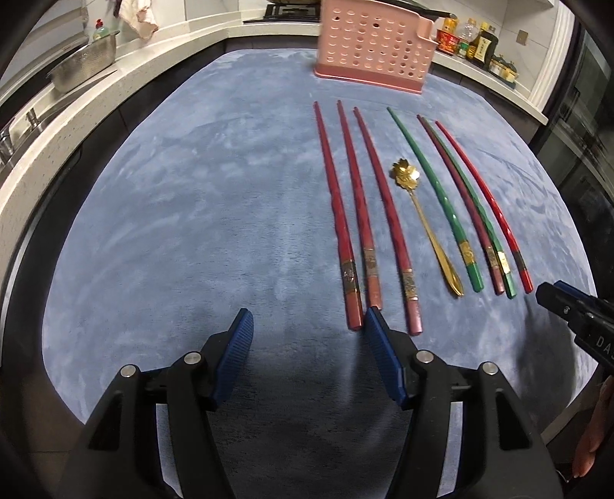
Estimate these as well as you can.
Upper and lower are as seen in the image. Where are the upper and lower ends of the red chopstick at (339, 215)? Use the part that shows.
(315, 102) and (357, 329)
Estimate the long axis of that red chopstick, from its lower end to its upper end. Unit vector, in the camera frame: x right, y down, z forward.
[-0.07, -0.88, 0.48]
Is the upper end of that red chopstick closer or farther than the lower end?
Farther.
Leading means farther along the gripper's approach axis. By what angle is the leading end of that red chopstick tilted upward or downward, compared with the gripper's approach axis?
Up by 46°.
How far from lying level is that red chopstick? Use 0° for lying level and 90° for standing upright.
0°.
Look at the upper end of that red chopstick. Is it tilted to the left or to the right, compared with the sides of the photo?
Left.
